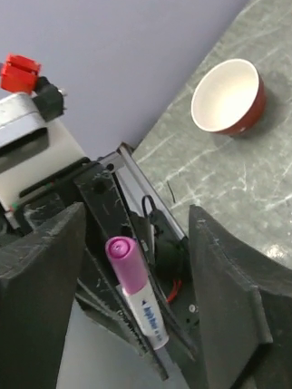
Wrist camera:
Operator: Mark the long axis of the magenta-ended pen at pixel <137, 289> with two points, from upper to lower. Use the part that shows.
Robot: <116, 236> and <160, 347>
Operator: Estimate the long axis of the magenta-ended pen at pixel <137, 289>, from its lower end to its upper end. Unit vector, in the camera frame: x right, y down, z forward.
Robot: x=-0.16, y=-0.63, z=-0.76
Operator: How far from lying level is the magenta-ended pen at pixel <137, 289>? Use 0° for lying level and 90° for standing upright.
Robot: 52°.
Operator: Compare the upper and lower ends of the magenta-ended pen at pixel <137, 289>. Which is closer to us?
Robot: The upper end.
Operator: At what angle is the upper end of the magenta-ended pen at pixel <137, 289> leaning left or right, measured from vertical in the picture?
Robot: Left by 22°.
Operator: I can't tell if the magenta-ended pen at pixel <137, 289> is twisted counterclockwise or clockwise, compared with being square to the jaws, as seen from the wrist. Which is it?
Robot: Counterclockwise.
